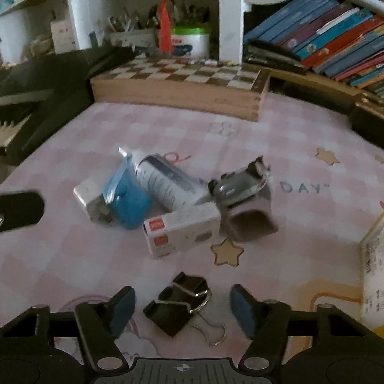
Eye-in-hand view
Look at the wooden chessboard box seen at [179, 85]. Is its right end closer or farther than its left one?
closer
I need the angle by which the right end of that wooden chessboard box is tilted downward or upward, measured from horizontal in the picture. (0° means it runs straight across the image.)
down by 5 deg
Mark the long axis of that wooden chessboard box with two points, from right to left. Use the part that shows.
[266, 99] and [91, 82]
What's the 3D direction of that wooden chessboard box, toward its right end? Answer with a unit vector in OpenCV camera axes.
[0.94, 0.23, -0.23]
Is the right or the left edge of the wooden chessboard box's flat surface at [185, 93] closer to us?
right
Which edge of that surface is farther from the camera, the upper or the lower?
lower
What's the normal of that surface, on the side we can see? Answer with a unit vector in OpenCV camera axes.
[-0.34, 0.57, -0.75]
